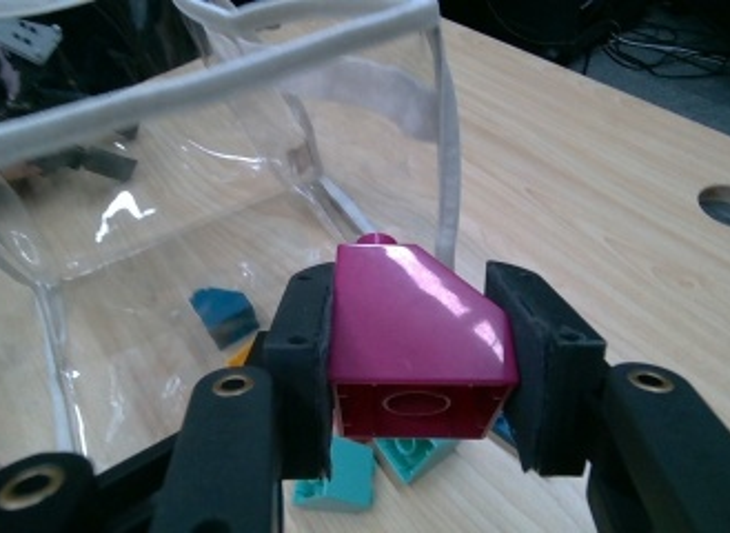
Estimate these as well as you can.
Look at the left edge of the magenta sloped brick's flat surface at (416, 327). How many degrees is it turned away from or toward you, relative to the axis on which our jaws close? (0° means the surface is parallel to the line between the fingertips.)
3 degrees away.
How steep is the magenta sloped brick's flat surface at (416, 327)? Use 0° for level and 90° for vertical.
5 degrees.
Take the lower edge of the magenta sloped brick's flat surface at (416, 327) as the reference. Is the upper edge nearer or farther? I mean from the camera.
Farther.
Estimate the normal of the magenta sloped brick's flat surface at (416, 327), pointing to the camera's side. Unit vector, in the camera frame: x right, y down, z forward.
[-0.05, -0.68, -0.73]
